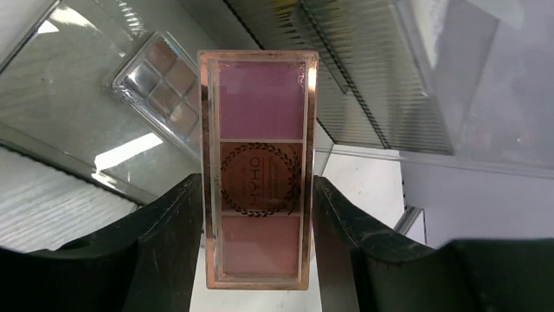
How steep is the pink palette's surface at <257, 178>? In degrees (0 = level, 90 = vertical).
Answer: 48°.
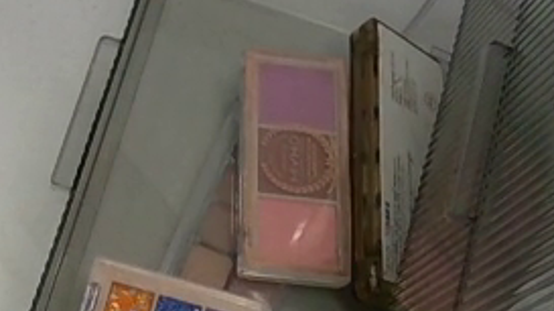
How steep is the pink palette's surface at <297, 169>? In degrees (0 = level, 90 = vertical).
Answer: 5°.
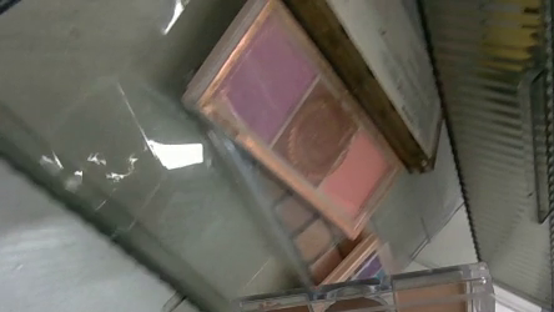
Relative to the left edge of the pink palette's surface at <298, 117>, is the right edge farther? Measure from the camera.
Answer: Yep.
